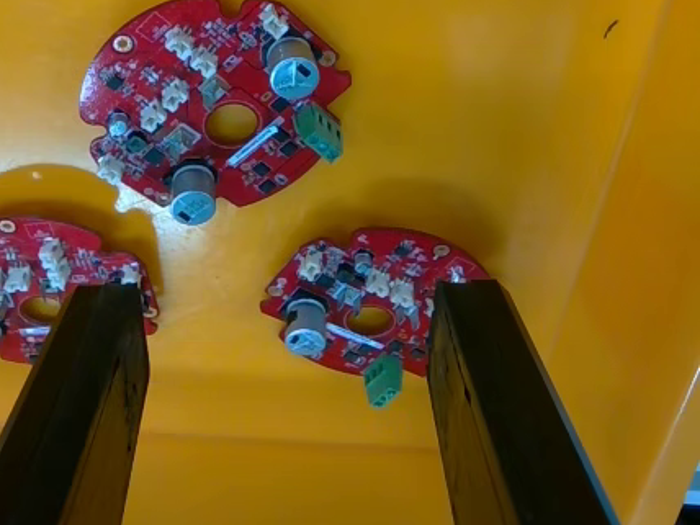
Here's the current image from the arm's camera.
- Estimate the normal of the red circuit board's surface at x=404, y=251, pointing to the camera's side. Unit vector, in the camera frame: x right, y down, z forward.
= (0.02, 0.76, -0.65)
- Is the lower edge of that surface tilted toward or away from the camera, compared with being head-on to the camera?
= away from the camera
